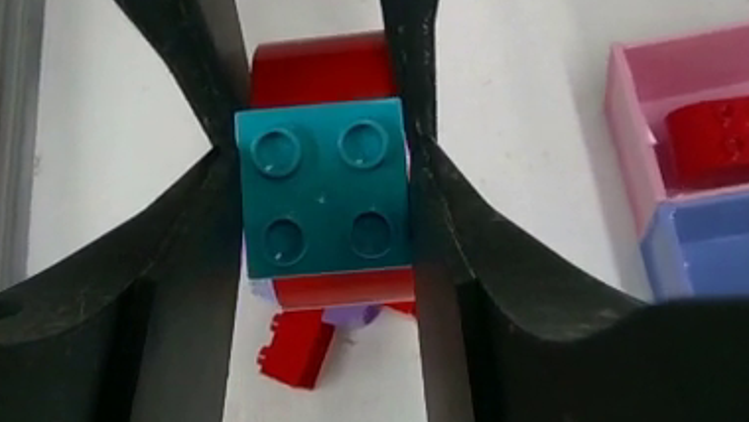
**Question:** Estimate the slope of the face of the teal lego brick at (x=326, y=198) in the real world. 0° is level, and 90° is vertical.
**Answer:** 22 deg

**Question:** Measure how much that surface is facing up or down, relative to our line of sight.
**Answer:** 3 deg down

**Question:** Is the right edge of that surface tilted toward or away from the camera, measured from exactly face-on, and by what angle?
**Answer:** 4 deg toward

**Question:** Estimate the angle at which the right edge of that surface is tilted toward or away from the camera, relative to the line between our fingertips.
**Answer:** 1 deg toward

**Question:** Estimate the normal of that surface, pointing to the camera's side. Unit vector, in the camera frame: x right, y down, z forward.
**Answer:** [0.00, 0.07, -1.00]

